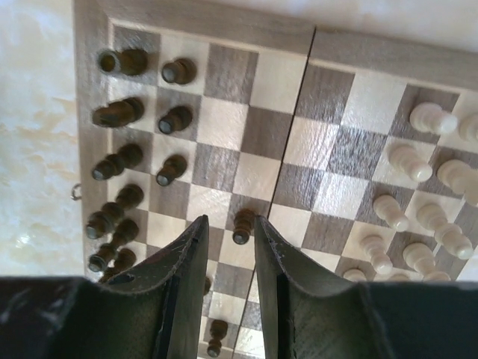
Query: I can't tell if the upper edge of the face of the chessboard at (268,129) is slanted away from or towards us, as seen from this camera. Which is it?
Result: Towards.
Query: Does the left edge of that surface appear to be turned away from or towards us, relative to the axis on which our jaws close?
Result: Away.
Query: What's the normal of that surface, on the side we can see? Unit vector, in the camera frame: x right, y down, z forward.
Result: x=-0.13, y=0.37, z=-0.92
